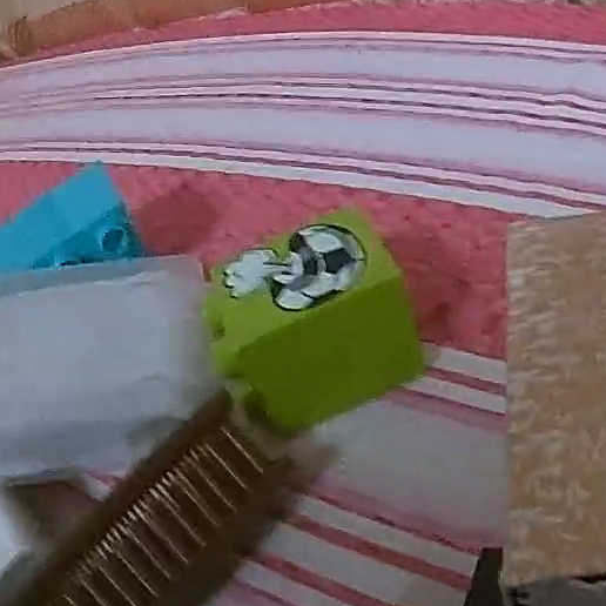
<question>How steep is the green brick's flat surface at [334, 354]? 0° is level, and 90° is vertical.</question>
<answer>88 deg.</answer>
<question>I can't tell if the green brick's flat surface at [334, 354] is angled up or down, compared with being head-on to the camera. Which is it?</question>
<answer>Down.</answer>
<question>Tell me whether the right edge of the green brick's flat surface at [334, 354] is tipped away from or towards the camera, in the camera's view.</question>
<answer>Away.</answer>
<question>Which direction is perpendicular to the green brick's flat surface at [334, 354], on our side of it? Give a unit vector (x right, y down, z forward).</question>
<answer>[0.24, 0.56, -0.80]</answer>
